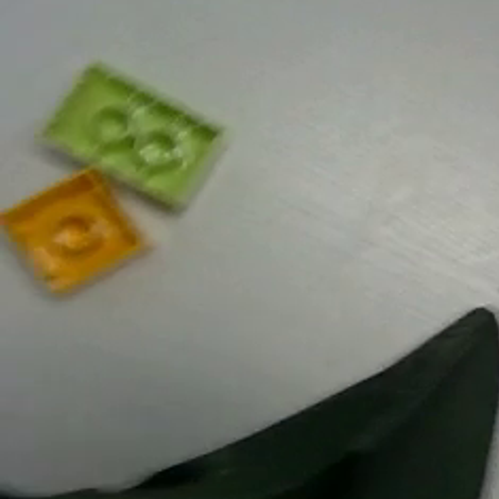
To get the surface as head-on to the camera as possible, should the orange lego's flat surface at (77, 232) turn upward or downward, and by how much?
Turn it downward by 5°
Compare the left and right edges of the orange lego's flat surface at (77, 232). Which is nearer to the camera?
The right edge
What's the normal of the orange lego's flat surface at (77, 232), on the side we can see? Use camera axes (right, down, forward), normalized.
[-0.11, -0.07, -0.99]
